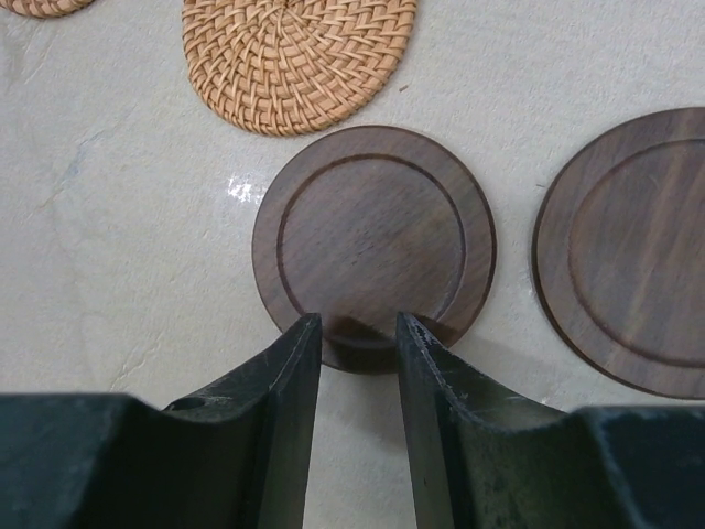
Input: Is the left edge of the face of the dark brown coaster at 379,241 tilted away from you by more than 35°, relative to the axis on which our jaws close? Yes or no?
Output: no
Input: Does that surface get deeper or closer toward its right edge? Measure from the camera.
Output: closer
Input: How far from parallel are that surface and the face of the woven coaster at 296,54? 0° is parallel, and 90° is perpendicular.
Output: 1°
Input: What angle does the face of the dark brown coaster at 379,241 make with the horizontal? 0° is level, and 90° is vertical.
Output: 0°
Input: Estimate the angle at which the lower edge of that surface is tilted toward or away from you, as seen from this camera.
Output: 4° toward
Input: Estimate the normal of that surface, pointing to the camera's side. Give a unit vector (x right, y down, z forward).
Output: x=-0.27, y=-0.02, z=-0.96
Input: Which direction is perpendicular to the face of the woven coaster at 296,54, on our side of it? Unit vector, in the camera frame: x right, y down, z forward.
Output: x=-0.26, y=0.00, z=-0.97
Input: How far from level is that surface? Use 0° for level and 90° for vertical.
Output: 1°
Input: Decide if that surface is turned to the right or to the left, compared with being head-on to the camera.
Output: left
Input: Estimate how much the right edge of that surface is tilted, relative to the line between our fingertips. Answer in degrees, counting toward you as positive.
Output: 14
